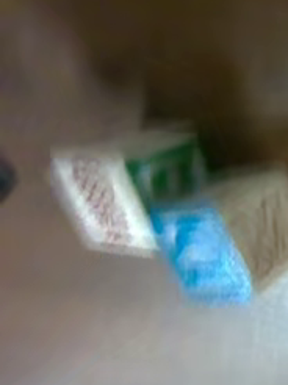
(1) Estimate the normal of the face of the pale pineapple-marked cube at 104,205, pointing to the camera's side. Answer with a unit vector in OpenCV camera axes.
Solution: (-0.75, 0.40, -0.53)
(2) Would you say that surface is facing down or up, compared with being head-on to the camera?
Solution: Down
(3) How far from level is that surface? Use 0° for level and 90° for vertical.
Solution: 1°
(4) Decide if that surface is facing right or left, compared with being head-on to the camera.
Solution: Left
